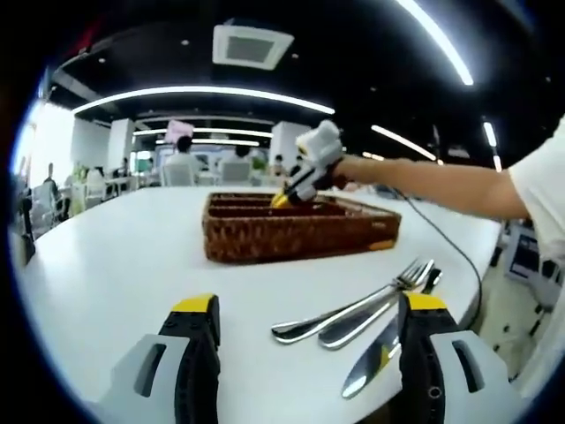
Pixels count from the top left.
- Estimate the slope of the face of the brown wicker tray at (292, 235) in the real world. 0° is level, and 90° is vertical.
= 86 deg
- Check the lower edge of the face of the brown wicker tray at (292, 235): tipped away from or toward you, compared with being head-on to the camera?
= Away from me
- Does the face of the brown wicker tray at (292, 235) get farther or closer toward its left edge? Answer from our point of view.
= Closer
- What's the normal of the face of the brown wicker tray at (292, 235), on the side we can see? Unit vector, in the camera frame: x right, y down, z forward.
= x=0.35, y=0.16, z=-0.92
